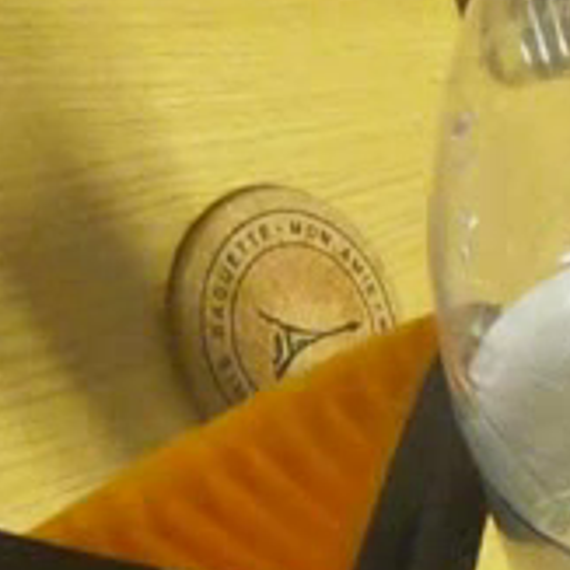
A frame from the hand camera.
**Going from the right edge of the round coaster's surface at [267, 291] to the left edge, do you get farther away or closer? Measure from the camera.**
closer

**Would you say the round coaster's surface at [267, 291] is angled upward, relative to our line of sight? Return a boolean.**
true

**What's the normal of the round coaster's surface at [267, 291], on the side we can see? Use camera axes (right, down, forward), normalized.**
[0.67, -0.31, -0.68]

